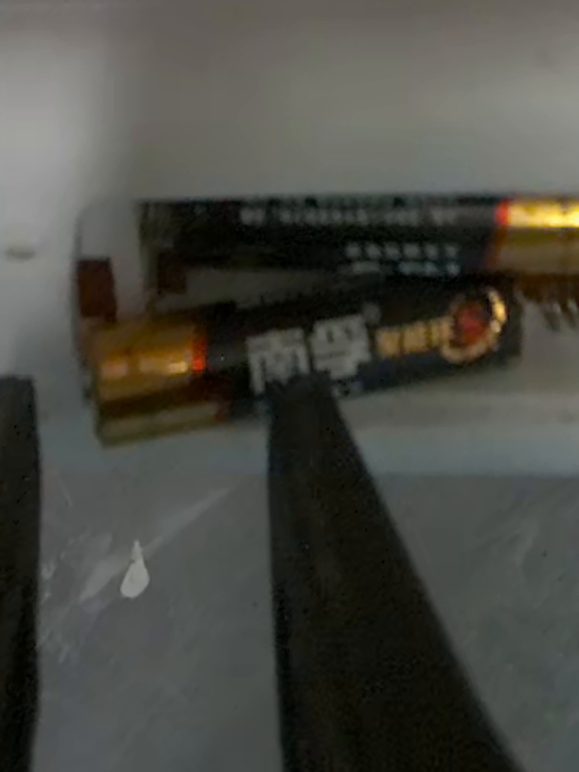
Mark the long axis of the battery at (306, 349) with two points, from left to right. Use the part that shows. (92, 390) and (522, 308)
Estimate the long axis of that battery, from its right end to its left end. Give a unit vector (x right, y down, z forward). (-0.98, 0.18, 0.03)
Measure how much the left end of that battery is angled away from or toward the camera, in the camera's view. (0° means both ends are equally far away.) 1° away from the camera.
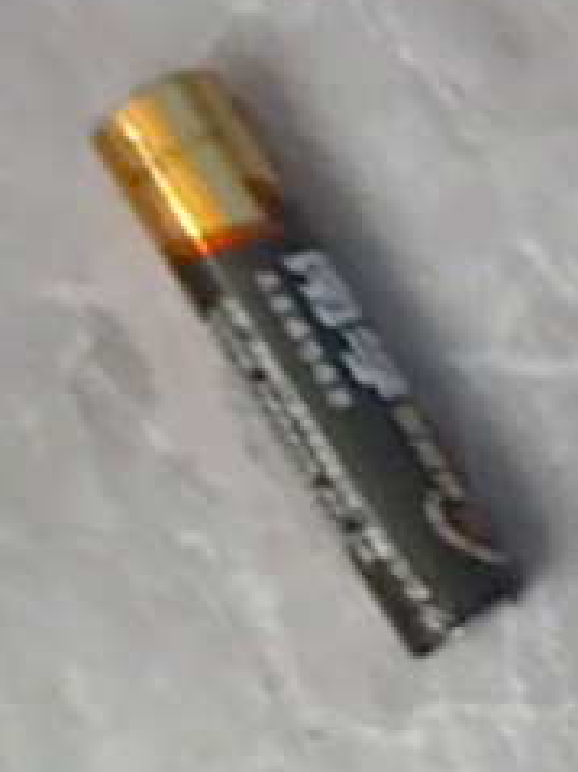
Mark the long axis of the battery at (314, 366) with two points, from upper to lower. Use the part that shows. (149, 87) and (469, 626)
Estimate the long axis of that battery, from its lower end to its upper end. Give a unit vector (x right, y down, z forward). (-0.50, -0.84, 0.20)
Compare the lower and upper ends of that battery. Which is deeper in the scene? The upper end.
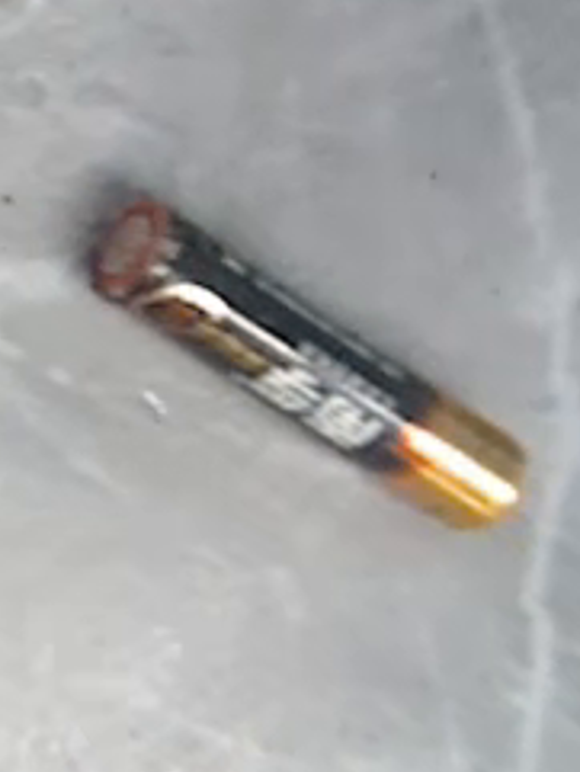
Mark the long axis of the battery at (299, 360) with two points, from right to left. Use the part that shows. (513, 509) and (103, 224)
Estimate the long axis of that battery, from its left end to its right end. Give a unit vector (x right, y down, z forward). (0.71, 0.51, 0.49)
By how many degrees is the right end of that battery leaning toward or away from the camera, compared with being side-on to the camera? 29° away from the camera.
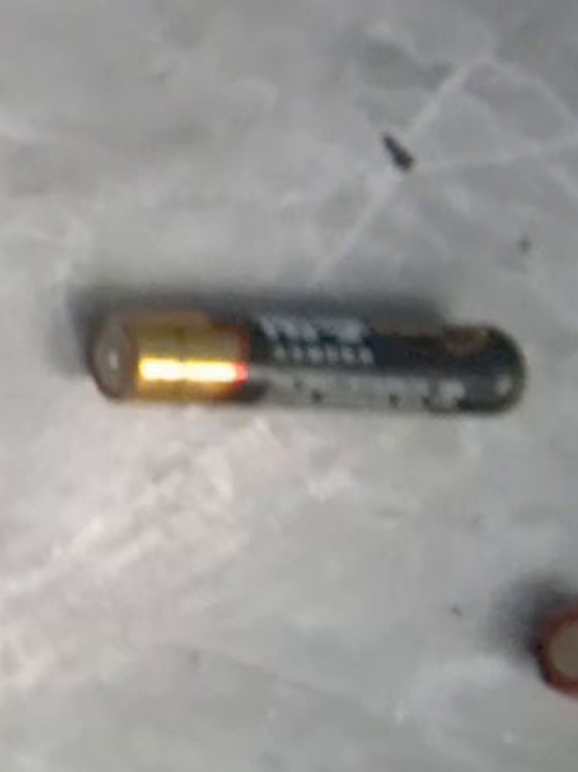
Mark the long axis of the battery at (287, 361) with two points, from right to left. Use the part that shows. (524, 373) and (89, 351)
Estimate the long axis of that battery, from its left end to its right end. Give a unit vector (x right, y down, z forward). (0.83, 0.02, 0.56)
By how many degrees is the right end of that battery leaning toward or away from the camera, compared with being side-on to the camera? 34° away from the camera.
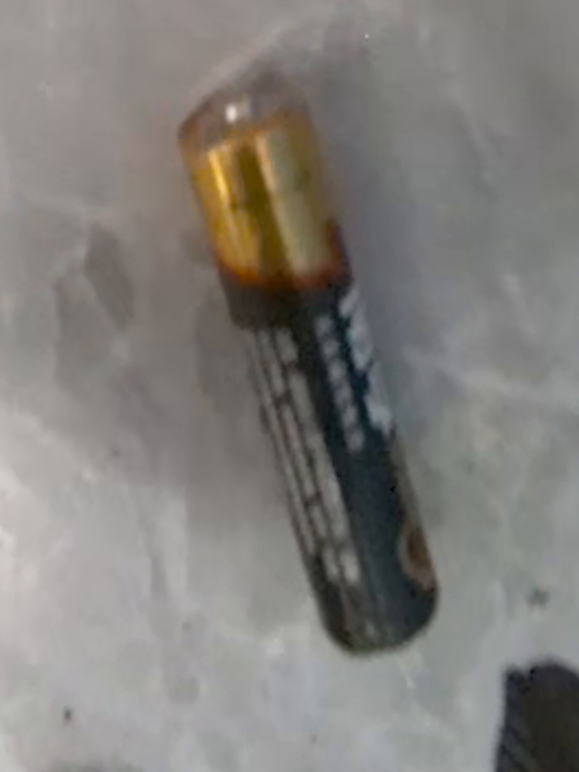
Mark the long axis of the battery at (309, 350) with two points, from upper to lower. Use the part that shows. (235, 79) and (390, 648)
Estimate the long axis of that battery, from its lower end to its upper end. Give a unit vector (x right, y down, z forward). (-0.26, -0.85, -0.47)
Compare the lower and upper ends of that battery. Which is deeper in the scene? The lower end.
